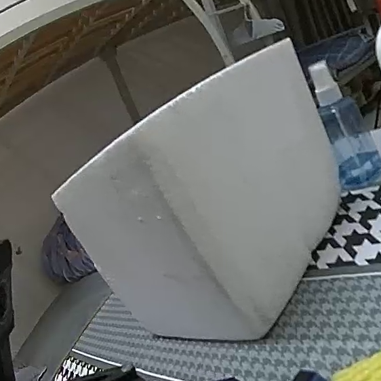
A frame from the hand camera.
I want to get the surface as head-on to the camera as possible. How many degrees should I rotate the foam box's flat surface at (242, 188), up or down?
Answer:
turn it 13° down
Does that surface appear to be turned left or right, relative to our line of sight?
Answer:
right
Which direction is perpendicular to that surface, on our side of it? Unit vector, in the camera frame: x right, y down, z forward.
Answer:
[0.59, -0.16, -0.79]
